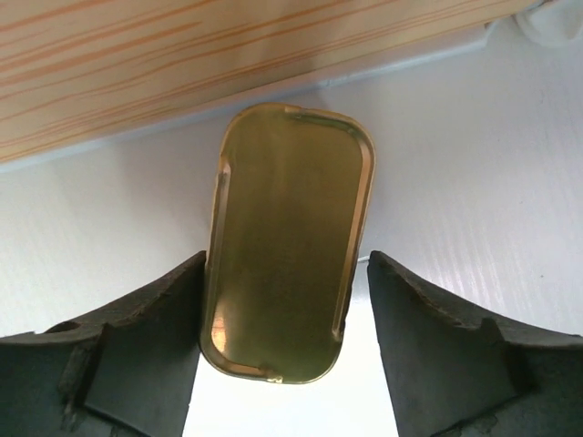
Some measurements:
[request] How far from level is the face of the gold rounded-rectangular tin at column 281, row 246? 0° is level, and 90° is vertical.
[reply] 2 degrees
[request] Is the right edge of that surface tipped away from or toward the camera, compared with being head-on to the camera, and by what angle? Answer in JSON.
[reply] {"direction": "toward", "degrees": 2}
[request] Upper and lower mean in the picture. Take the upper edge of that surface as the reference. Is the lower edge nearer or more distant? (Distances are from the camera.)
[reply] more distant
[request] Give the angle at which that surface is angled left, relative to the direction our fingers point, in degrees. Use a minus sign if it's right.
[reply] 1
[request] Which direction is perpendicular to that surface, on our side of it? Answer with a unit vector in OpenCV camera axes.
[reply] x=-0.01, y=0.13, z=-0.99
